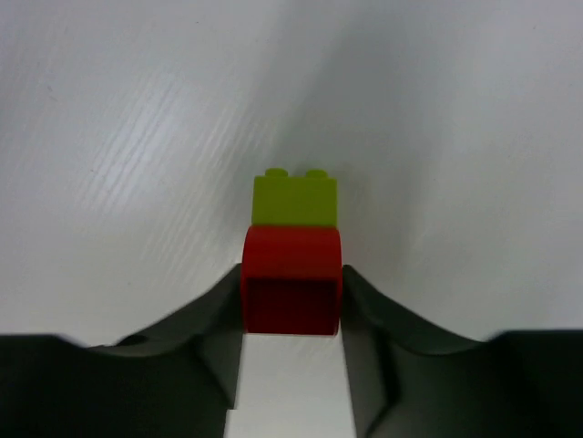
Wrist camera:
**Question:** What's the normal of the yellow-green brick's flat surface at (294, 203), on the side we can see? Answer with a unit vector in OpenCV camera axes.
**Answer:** [-0.02, -0.24, -0.97]

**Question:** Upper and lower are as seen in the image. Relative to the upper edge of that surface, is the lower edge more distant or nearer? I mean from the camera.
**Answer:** nearer

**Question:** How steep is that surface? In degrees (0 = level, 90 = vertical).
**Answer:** 26 degrees

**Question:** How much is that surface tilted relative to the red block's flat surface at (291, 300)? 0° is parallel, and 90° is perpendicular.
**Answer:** 34 degrees

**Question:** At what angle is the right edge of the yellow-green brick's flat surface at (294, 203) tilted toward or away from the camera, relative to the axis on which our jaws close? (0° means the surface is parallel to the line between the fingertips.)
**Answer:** 1 degree toward the camera

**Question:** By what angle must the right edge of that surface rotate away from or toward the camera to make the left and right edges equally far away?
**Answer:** turn it 1 degree away from the camera

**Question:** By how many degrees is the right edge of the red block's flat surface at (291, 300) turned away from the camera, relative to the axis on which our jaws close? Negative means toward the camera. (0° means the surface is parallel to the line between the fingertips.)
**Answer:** -2

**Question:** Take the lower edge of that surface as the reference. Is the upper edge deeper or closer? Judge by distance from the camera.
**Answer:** closer

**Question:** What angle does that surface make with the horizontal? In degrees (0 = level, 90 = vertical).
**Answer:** 8 degrees

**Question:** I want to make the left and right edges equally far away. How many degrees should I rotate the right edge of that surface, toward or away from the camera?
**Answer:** turn it 3 degrees away from the camera

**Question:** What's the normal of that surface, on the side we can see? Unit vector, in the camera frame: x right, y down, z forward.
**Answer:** [-0.05, 0.34, -0.94]

